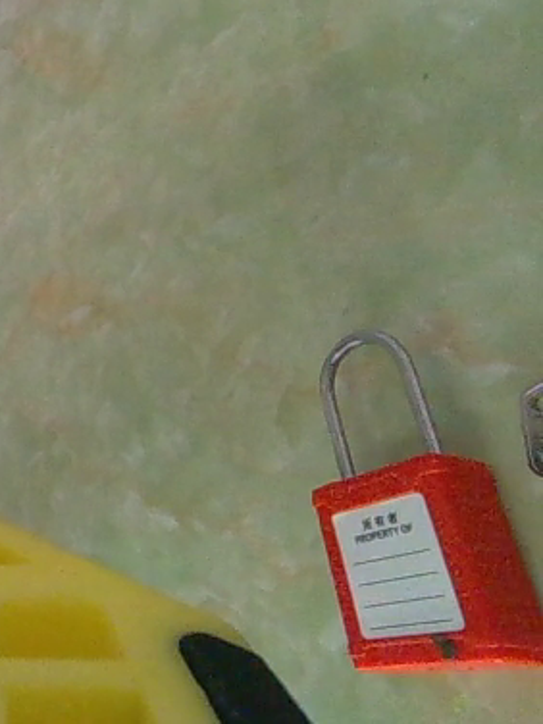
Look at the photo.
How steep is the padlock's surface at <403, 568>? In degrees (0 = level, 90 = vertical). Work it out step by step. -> Normal (right, down, forward): x=-0.70, y=-0.15, z=-0.69
Up: x=-0.71, y=-0.16, z=-0.69
Result: 1 degree
